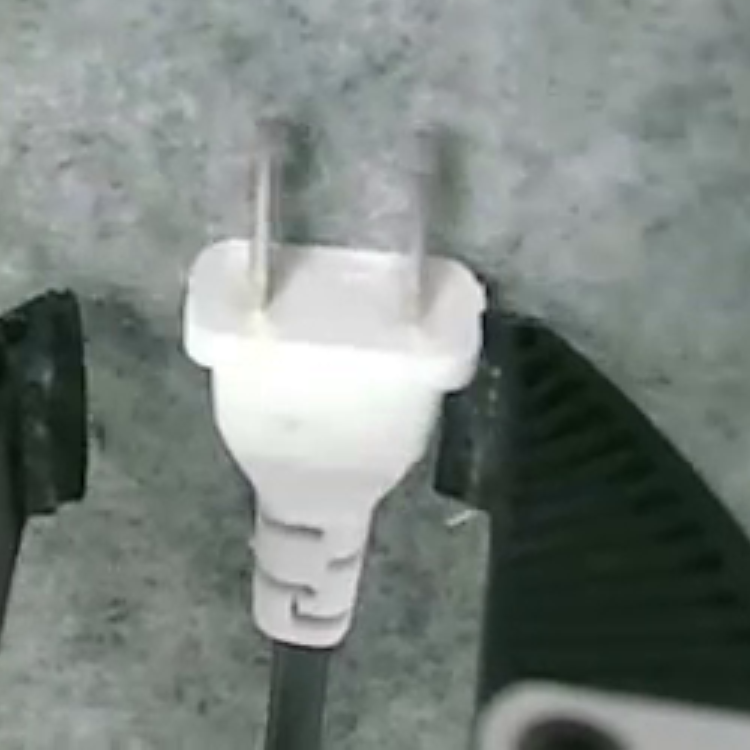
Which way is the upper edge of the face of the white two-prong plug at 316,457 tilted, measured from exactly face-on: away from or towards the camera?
towards
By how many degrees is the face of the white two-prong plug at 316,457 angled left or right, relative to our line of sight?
6° left
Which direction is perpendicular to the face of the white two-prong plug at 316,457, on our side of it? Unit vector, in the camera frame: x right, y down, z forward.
(-0.03, 0.68, -0.73)
